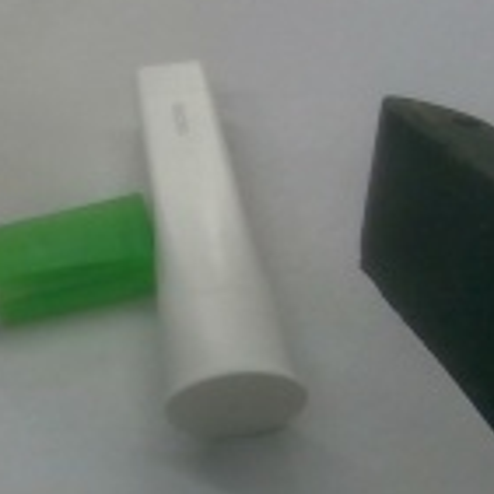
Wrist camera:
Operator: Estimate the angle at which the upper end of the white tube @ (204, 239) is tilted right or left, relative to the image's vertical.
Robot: left by 12 degrees
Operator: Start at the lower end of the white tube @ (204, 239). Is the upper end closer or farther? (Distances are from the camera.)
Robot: farther
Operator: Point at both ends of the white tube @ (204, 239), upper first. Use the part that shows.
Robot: (168, 63) and (244, 432)
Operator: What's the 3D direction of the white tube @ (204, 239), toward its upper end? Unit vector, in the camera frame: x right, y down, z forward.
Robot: [-0.18, -0.80, 0.57]
